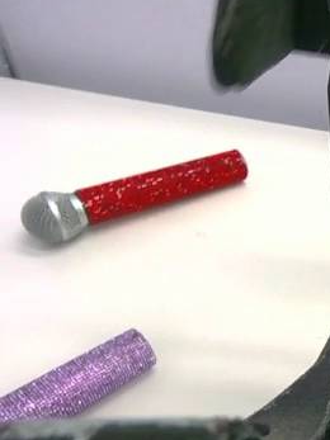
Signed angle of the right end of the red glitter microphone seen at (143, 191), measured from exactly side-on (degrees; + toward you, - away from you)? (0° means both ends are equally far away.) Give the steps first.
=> Ends: right (244, 162); left (24, 226)
Axis, left to right (right, down, forward): x=0.89, y=-0.34, z=0.30
Result: -17
